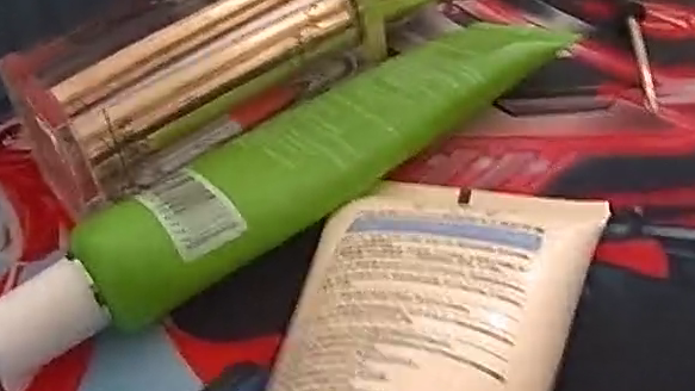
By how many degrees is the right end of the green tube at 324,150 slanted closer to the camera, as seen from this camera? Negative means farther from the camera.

-26

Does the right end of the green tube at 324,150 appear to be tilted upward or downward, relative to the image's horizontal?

Up

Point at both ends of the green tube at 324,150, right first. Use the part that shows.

558,11 and 93,294

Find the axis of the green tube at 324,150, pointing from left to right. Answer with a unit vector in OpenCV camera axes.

(0.77, -0.50, 0.39)

